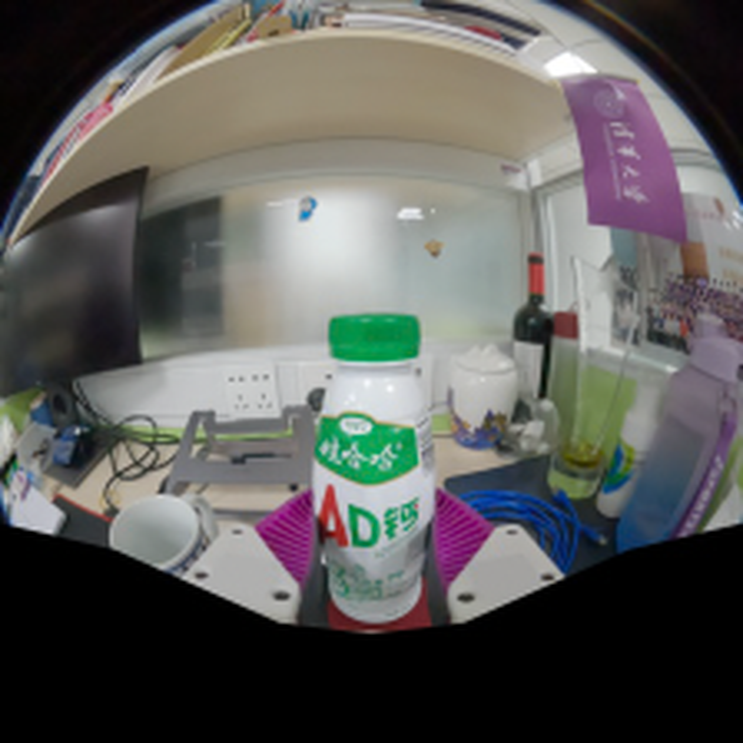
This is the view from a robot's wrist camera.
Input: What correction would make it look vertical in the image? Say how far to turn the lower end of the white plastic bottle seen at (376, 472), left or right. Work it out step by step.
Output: Ends: lower (371, 621); upper (380, 316)
Result: turn it right by 2 deg
